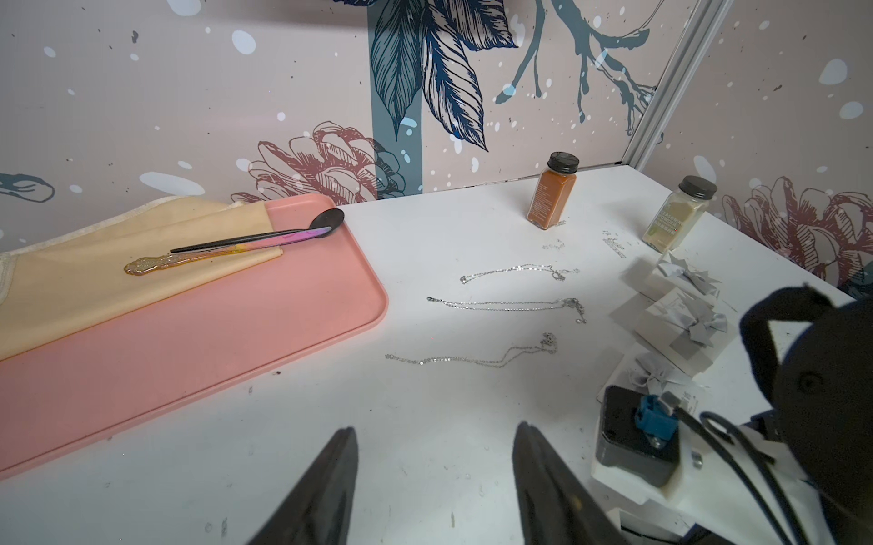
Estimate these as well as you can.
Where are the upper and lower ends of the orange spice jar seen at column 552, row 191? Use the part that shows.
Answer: column 567, row 152 and column 538, row 227
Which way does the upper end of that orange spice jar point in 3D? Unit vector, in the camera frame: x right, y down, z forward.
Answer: (0.13, -0.75, -0.65)
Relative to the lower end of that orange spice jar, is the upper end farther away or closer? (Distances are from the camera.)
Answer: closer
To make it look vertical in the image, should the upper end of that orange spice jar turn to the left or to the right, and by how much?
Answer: turn it left by 21°
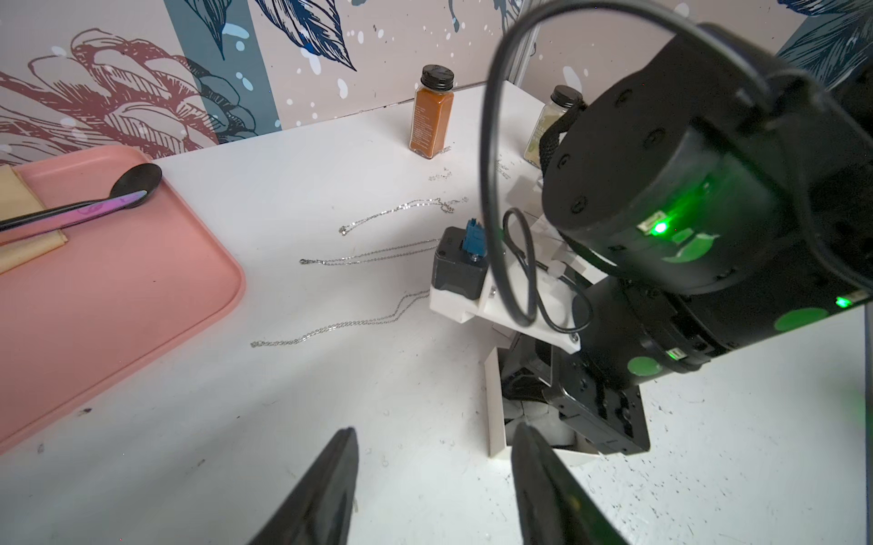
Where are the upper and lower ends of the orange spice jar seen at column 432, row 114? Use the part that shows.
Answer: column 439, row 65 and column 425, row 157
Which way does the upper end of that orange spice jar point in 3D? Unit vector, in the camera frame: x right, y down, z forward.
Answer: (0.18, -0.65, -0.74)
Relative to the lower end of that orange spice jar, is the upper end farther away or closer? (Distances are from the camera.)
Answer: closer
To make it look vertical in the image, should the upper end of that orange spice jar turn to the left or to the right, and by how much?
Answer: turn it left by 9°
